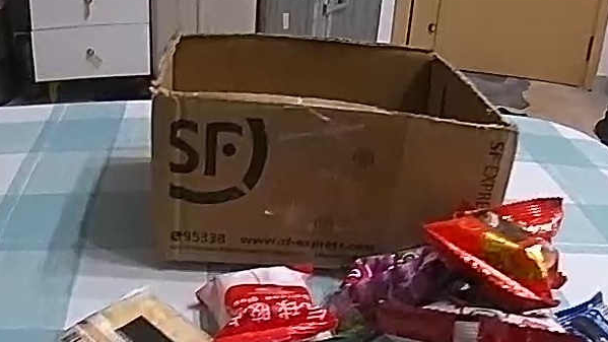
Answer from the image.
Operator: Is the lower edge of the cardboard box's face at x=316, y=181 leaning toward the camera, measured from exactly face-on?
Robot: no
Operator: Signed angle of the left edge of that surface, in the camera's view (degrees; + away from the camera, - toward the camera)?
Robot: -4
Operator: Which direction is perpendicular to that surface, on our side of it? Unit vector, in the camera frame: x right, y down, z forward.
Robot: (0.05, 0.43, -0.90)
